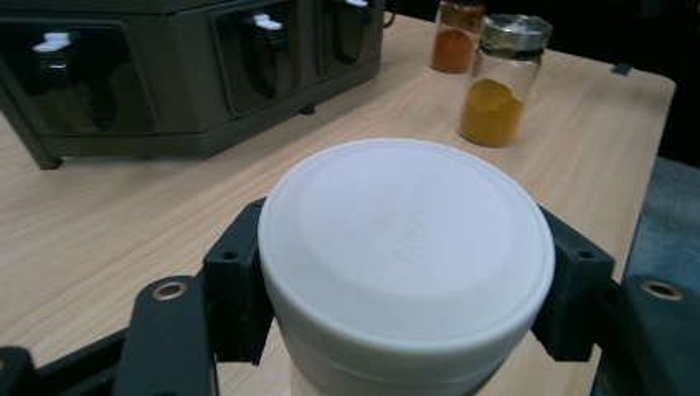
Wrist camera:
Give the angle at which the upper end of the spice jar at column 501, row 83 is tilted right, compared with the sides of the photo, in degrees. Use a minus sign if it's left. 19
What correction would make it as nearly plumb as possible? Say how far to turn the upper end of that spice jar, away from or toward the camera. Turn it 2° toward the camera.
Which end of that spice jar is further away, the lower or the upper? The lower end.
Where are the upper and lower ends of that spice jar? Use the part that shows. column 524, row 15 and column 480, row 144
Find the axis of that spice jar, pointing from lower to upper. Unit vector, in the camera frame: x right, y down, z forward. x=0.07, y=-0.77, z=-0.64
